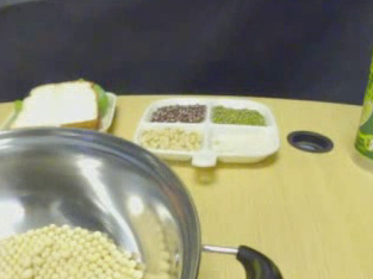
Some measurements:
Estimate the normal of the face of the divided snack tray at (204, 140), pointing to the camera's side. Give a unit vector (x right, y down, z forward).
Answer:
(-0.03, -0.88, -0.47)
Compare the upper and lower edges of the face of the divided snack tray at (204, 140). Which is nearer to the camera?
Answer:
the lower edge
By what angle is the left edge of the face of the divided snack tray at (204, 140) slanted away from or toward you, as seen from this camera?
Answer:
0 degrees
